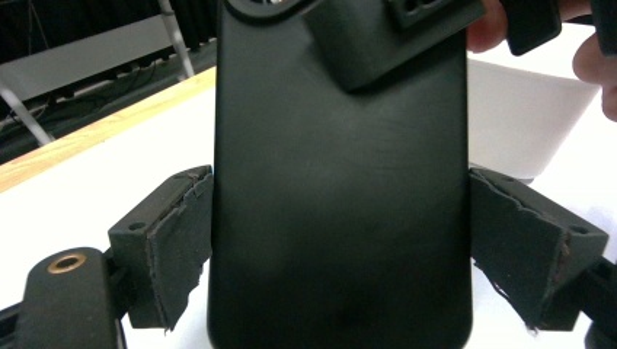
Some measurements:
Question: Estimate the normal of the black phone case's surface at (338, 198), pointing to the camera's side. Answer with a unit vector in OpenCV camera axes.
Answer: x=-0.02, y=-0.07, z=-1.00

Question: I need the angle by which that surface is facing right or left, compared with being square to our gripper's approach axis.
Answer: left by 1 deg

